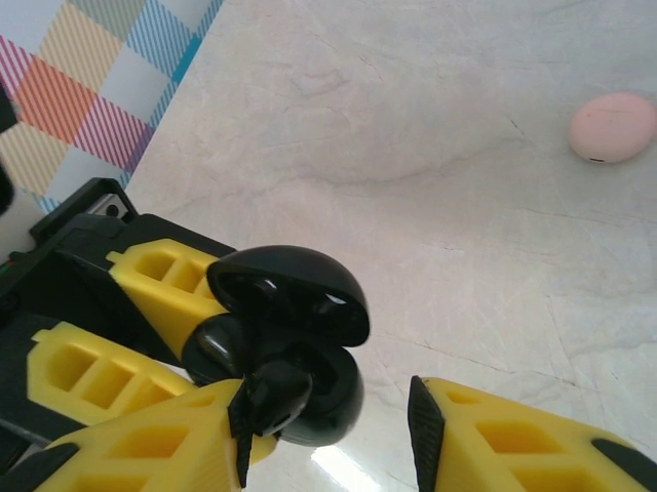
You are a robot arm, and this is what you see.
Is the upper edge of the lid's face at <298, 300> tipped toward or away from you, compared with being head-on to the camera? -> Toward
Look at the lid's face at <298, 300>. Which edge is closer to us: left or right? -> Right
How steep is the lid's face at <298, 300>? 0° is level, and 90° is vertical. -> 49 degrees
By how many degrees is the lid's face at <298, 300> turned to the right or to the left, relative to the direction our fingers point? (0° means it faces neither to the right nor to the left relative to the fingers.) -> 23 degrees left
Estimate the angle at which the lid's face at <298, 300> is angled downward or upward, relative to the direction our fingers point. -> 8 degrees down
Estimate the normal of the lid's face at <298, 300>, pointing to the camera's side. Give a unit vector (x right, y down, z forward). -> (-0.38, 0.52, -0.77)
